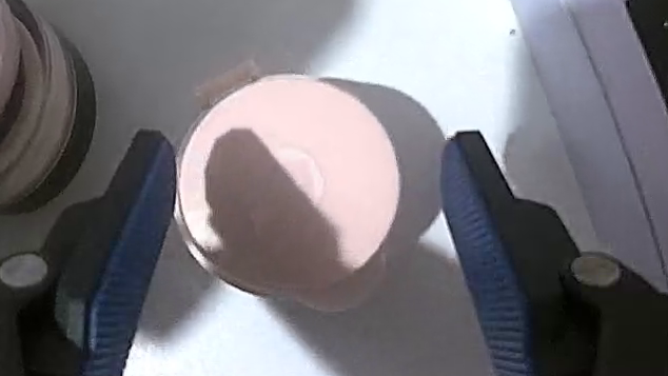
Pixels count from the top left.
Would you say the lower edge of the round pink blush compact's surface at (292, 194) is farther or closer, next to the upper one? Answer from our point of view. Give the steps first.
Normal (right, down, forward): (0.02, -0.17, -0.98)
Result: closer
